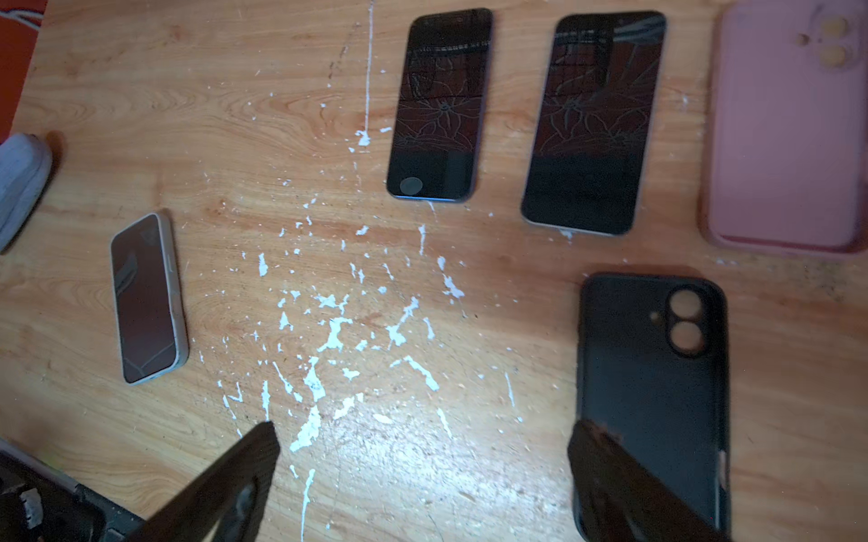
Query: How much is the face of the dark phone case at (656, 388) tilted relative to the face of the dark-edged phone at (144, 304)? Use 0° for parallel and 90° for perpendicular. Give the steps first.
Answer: Normal (right, down, forward): x=-0.25, y=-0.11, z=-0.96
Other normal: x=-0.24, y=-0.11, z=-0.96
Result: 0°.
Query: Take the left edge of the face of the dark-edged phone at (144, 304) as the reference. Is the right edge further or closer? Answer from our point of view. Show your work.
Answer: Normal (right, down, forward): x=-0.24, y=-0.11, z=-0.96
Result: Closer.
